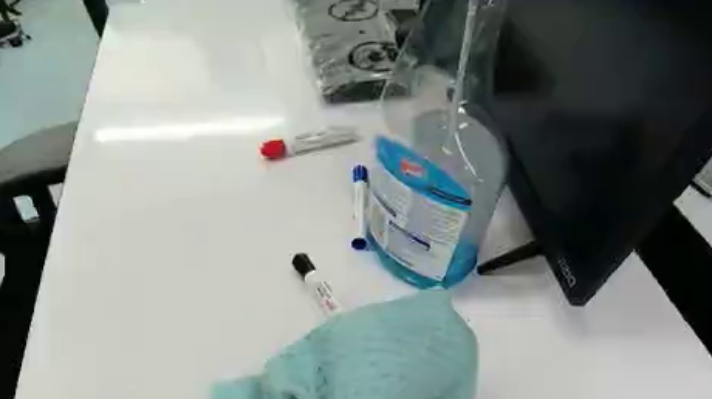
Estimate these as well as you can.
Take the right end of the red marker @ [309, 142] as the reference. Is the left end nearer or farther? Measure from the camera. Nearer
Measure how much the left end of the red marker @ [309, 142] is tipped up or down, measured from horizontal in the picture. Down by 13 deg
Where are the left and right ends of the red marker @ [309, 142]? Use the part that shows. [261, 153] and [357, 131]
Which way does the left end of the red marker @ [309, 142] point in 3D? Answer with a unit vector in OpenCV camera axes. [-0.91, 0.23, -0.34]
